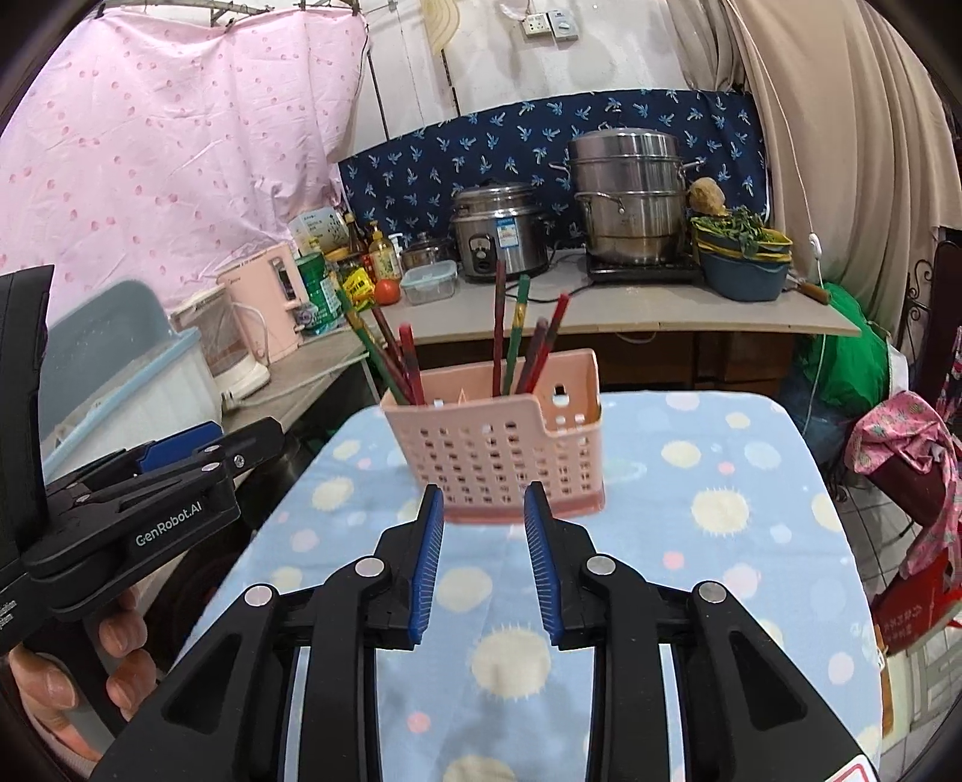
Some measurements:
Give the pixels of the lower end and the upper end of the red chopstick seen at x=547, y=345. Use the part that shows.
x=526, y=396 and x=566, y=293
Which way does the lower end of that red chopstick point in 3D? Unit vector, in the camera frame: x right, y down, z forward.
x=-0.27, y=0.83, z=0.49
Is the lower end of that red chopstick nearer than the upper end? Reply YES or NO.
NO
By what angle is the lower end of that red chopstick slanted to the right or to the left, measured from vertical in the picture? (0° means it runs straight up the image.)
21 degrees left.
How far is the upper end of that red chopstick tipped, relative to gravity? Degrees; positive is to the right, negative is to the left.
28
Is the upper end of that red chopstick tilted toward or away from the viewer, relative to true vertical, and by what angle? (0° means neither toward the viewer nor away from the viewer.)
3 degrees away.
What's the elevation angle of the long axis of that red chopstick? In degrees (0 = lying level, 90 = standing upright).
62 degrees.
